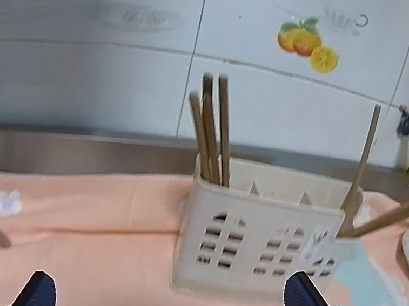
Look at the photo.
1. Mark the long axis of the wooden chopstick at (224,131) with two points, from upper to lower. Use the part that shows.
(222,75) and (225,187)
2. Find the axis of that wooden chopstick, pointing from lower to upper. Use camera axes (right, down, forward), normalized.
x=-0.05, y=-0.76, z=-0.65
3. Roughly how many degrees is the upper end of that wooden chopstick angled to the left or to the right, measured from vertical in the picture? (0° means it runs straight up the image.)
left by 1 deg
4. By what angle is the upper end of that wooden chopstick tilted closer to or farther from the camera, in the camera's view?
closer by 38 deg
